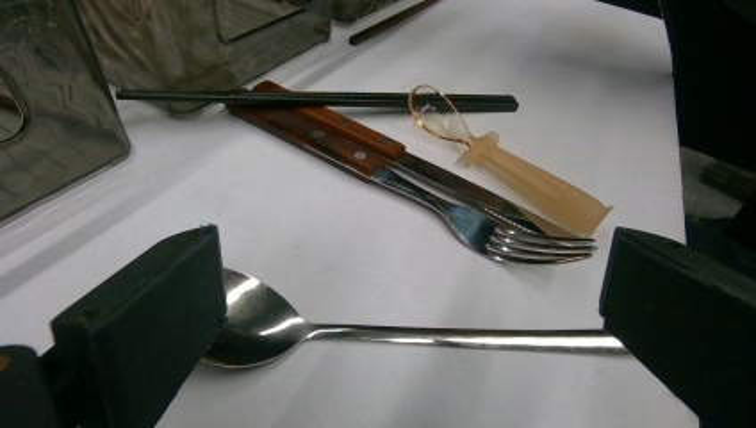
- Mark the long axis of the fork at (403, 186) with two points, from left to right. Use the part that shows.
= (232, 93) and (576, 281)
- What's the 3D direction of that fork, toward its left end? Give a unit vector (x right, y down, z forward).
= (-0.84, -0.49, 0.25)
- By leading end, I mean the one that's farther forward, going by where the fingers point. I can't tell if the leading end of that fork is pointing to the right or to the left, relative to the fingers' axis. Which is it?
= Left
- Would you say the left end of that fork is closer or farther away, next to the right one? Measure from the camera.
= Farther away
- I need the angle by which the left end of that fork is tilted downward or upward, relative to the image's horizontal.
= Up by 29°
